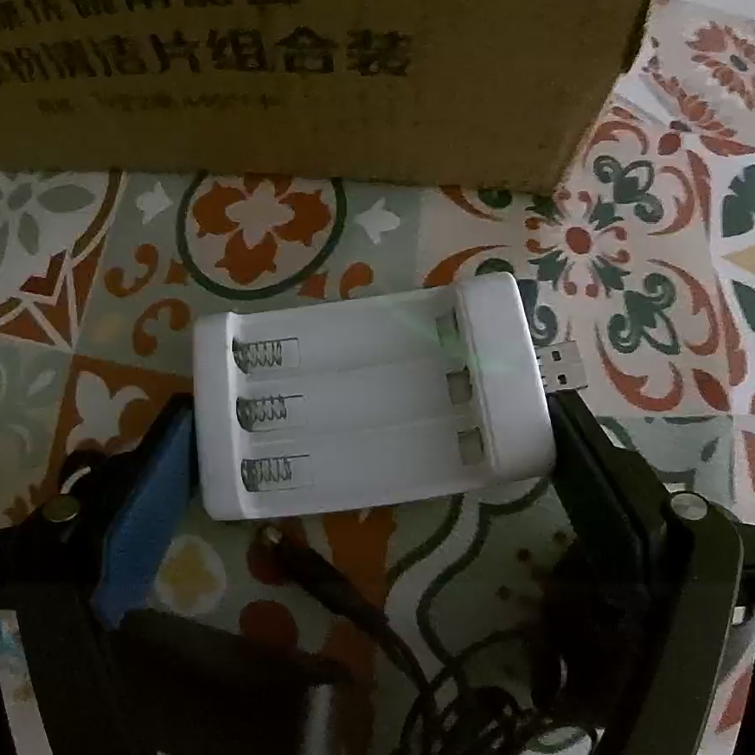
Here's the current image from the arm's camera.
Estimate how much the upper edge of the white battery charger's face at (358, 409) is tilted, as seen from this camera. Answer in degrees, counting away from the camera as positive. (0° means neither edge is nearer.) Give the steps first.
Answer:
Normal (right, down, forward): x=-0.04, y=-0.20, z=-0.98
Result: 8
